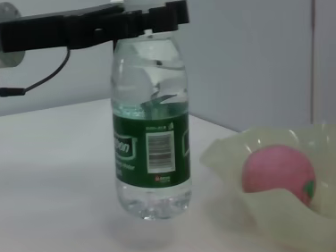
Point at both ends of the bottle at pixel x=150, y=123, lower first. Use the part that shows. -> x=156, y=219 and x=146, y=31
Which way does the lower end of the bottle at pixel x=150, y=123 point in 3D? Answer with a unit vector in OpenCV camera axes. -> x=0.04, y=0.97, z=0.23
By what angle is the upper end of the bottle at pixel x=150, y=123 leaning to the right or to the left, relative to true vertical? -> left by 1°
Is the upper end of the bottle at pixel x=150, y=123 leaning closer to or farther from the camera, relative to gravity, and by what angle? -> farther by 4°
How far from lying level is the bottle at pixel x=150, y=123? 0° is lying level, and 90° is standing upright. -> 86°
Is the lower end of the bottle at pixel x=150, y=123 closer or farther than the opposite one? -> farther
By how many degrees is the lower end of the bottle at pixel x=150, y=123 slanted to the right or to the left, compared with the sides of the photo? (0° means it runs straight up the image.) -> right by 3°
